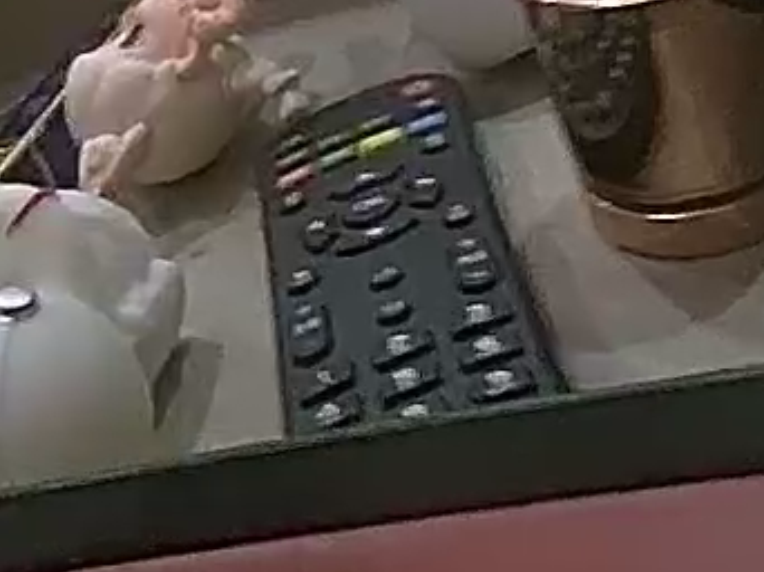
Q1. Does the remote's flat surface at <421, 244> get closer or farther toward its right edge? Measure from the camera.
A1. Closer

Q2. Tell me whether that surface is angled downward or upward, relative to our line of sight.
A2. Upward

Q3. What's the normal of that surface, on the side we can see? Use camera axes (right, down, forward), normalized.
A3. [-0.35, -0.77, -0.53]

